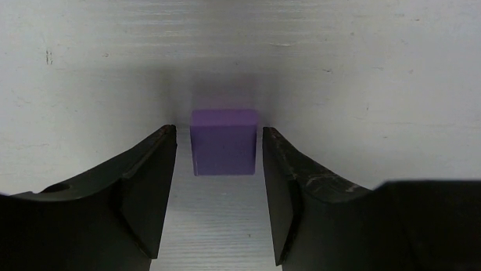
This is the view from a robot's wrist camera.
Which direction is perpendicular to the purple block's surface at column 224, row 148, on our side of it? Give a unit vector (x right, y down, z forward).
x=0.04, y=0.54, z=-0.84
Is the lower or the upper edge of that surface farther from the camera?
The lower edge
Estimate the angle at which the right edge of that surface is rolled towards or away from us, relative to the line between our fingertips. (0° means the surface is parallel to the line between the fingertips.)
1 deg away from us
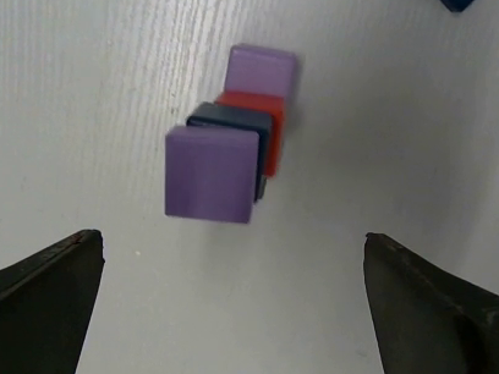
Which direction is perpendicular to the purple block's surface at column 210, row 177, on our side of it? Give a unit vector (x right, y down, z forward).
x=-0.05, y=0.33, z=-0.94
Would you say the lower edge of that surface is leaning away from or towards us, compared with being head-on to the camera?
Away from us
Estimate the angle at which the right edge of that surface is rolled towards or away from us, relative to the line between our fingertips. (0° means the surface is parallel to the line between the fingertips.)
2 deg towards us
